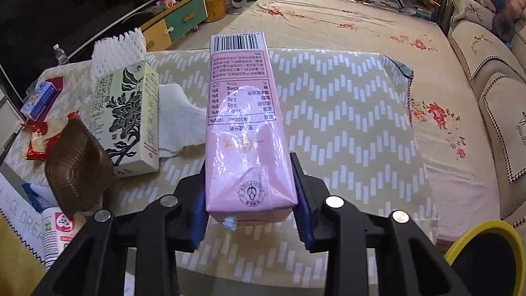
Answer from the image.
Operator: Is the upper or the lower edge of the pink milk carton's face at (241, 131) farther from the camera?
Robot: the upper edge
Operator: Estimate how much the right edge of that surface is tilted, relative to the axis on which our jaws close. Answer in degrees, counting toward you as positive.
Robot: 1
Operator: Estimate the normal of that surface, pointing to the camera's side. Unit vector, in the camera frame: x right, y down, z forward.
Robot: [0.04, -0.45, -0.89]
